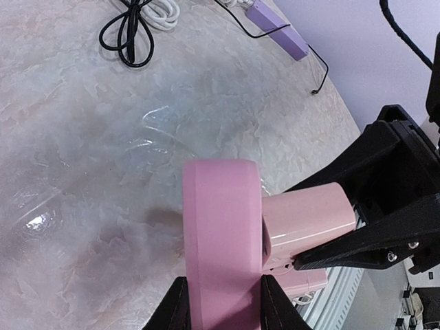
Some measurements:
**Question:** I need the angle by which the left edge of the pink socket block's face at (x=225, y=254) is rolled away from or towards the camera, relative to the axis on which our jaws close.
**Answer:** Towards by 2 deg

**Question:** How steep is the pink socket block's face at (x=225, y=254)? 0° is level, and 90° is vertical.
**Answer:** 36 deg

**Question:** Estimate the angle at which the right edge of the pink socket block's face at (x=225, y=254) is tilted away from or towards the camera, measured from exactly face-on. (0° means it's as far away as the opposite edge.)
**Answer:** Away by 3 deg

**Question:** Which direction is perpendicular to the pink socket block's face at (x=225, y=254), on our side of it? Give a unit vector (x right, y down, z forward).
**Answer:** [0.03, -0.04, -1.00]

